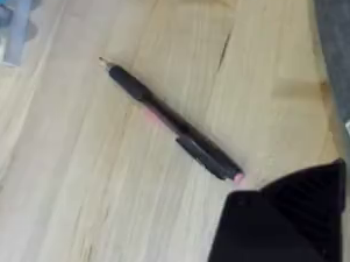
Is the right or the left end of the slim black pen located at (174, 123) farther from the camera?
Left
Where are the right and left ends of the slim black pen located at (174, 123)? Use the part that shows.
(238, 183) and (101, 56)
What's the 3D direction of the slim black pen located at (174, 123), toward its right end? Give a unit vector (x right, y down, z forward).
(0.63, 0.62, -0.47)
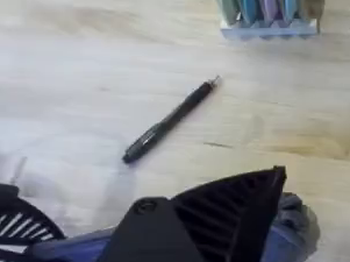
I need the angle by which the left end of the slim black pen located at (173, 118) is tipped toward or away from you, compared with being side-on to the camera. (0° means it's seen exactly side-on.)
6° toward
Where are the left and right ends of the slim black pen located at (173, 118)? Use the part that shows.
(124, 162) and (219, 77)
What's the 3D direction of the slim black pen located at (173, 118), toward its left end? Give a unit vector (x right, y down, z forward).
(-0.70, 0.71, -0.08)
